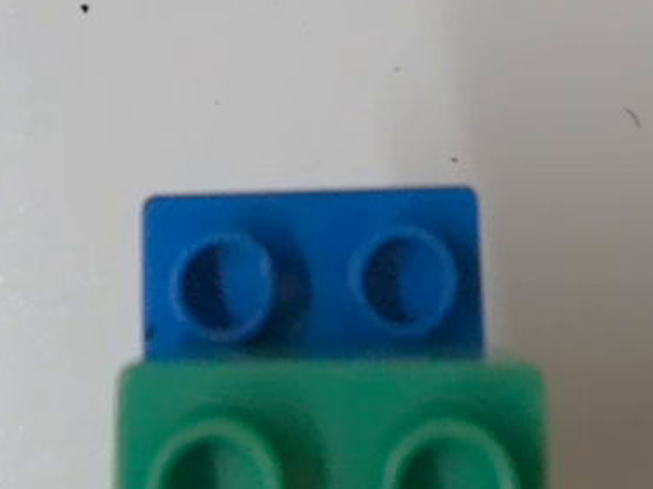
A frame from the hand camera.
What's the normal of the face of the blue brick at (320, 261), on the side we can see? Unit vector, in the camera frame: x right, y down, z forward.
x=0.07, y=0.04, z=-1.00
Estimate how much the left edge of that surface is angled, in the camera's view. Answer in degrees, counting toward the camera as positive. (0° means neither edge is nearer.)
4
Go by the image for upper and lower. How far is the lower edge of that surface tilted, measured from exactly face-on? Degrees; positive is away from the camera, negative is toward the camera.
3
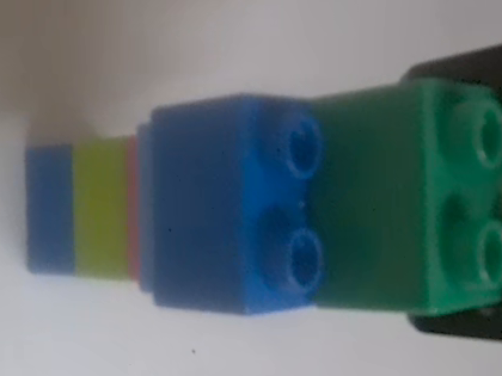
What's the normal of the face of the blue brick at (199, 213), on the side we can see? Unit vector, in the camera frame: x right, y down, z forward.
x=-0.59, y=0.00, z=-0.80
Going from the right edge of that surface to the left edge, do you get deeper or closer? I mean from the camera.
Deeper.
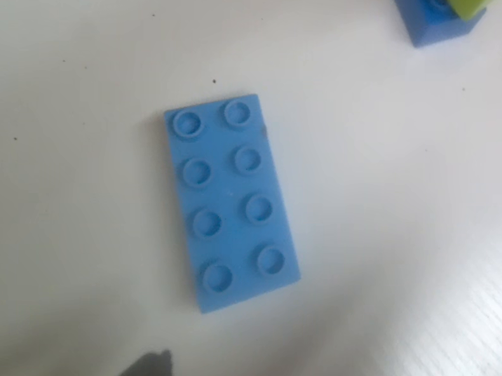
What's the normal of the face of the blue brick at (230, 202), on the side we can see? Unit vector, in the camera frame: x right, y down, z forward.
x=-0.05, y=-0.21, z=-0.98
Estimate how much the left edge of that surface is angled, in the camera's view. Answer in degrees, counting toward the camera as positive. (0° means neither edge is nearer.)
-5
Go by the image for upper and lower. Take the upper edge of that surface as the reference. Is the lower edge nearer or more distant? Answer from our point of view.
Nearer.
